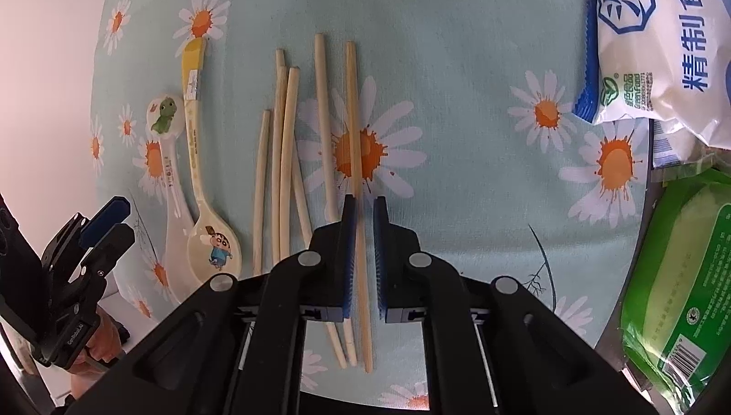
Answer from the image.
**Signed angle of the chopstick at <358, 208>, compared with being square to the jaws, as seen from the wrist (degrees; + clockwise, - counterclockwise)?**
-3

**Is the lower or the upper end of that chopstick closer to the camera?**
Upper

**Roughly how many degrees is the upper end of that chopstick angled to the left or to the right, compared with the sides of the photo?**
Left by 3°

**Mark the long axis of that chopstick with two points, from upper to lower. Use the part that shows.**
<350, 40> and <368, 372>

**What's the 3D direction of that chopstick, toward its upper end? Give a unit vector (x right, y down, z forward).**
x=-0.05, y=-0.96, z=-0.28

